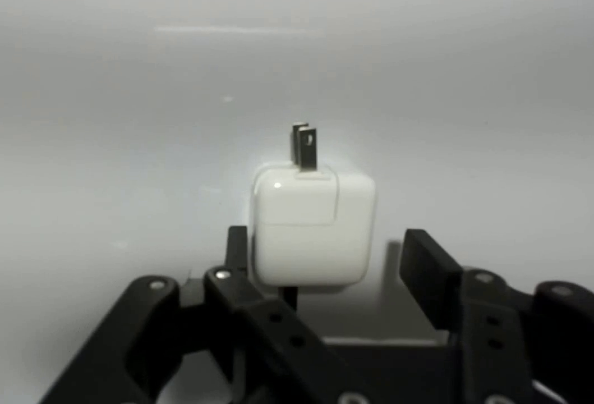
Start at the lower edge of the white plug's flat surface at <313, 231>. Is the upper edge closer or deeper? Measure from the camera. Closer
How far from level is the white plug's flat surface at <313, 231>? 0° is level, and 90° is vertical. 1°
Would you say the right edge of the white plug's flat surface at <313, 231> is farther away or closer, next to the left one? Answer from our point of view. Farther away
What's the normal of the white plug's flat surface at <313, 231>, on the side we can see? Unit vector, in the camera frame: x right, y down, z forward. (0.19, 0.29, -0.94)
